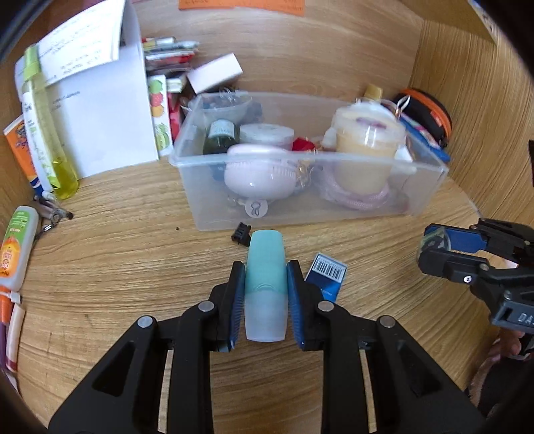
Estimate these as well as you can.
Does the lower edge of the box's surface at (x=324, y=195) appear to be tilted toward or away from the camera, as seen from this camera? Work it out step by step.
Normal (right, down, forward): x=0.15, y=0.80, z=-0.58
Result: away
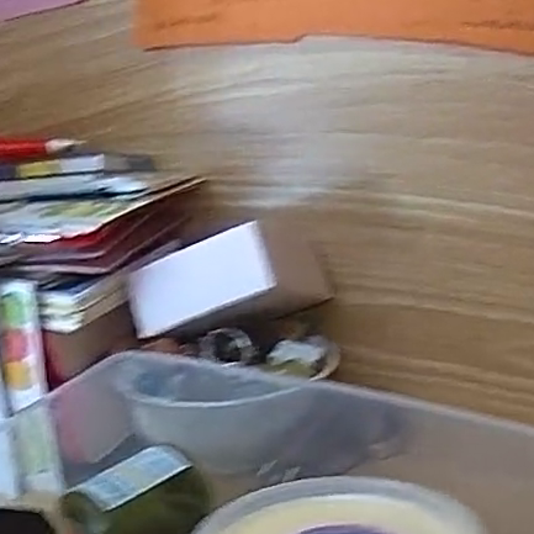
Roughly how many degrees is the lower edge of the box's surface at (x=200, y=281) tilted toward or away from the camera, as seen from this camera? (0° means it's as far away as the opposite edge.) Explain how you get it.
Normal (right, down, forward): x=-0.41, y=-0.03, z=-0.91
Result: 0°
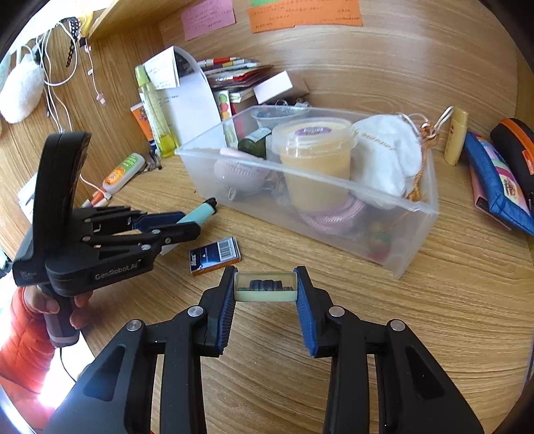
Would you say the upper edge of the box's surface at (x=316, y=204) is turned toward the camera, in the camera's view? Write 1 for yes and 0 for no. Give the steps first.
Normal (right, down, forward): x=-0.54, y=0.71, z=-0.46
Result: 1
